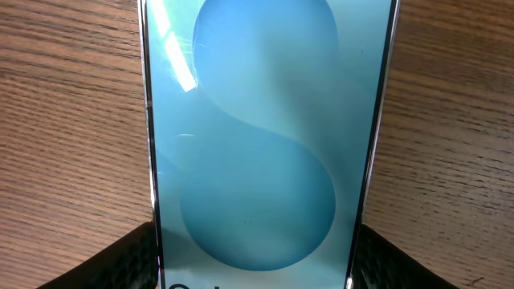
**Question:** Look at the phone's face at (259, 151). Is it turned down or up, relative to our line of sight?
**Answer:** Down.

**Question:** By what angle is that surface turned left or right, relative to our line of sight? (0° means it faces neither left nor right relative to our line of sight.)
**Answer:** Right by 1°.

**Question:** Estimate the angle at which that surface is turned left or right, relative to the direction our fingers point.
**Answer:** 0°.

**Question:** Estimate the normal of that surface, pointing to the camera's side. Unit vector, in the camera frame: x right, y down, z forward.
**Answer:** x=0.00, y=0.26, z=-0.97

